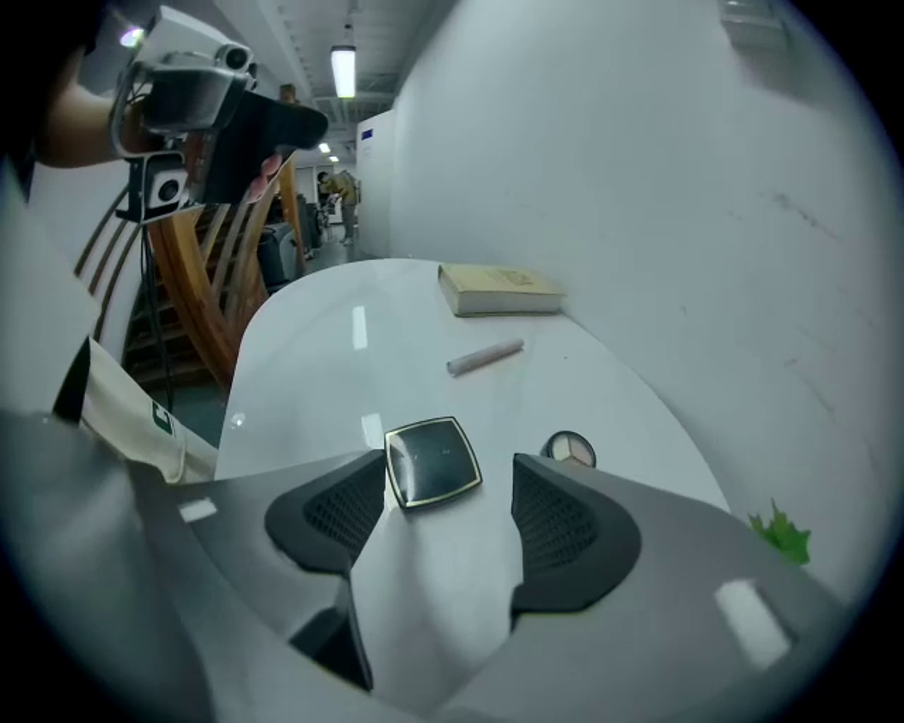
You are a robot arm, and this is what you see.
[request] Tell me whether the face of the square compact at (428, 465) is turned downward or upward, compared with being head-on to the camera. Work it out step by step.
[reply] Normal (right, down, forward): (0.09, -0.73, -0.68)
Result: Up
